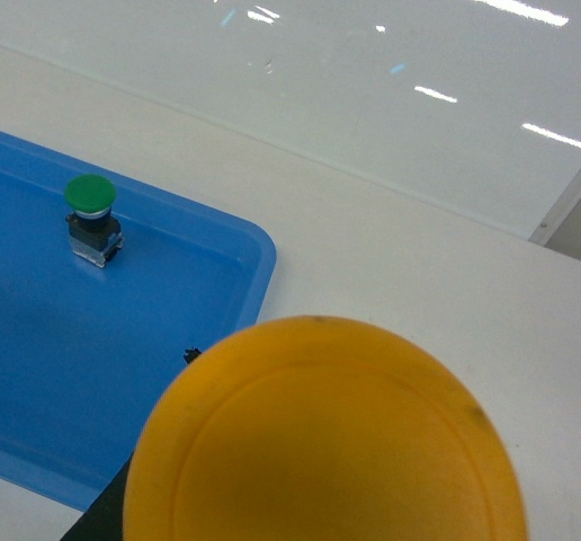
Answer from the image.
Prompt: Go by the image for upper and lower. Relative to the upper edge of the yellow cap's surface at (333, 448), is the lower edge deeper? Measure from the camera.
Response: No.

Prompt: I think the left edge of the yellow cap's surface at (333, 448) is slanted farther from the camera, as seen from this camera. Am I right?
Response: No.

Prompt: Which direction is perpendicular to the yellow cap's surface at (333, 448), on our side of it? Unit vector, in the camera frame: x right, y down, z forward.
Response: [0.08, -0.51, -0.86]

